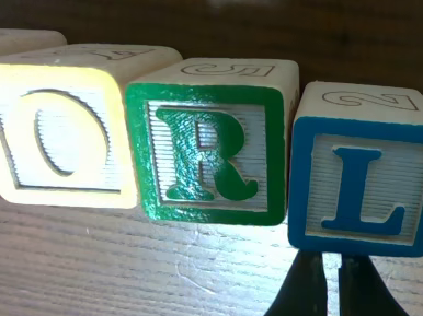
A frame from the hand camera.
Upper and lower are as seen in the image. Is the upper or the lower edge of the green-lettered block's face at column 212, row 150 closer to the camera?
the upper edge
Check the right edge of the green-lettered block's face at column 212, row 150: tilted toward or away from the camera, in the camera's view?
toward the camera
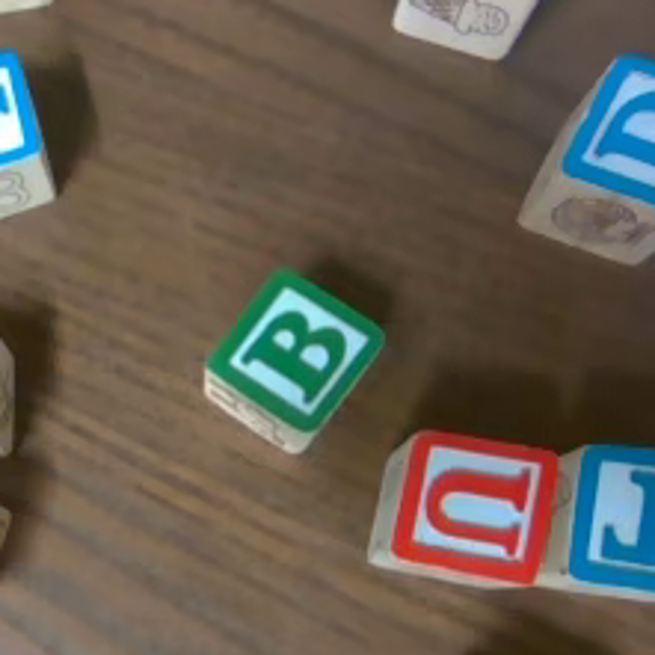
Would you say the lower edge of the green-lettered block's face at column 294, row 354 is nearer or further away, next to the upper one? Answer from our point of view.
nearer
